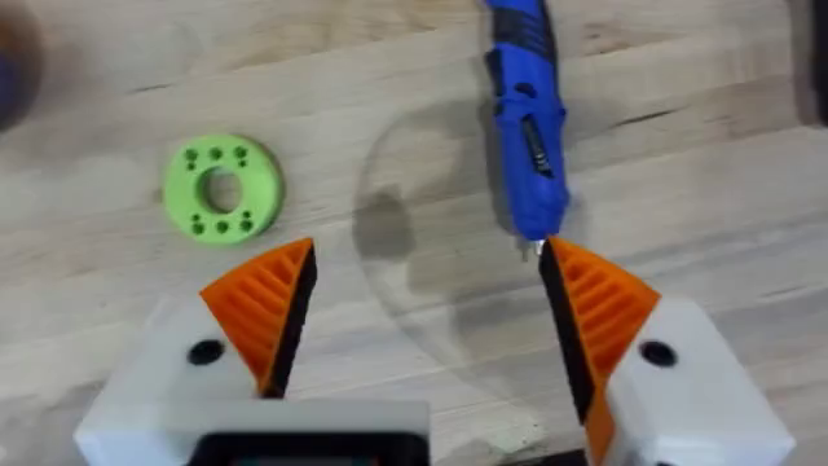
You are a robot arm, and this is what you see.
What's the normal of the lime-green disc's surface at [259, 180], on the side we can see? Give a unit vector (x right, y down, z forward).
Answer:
(0.01, 0.12, -0.99)
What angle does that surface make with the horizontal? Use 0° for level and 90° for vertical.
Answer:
1 deg
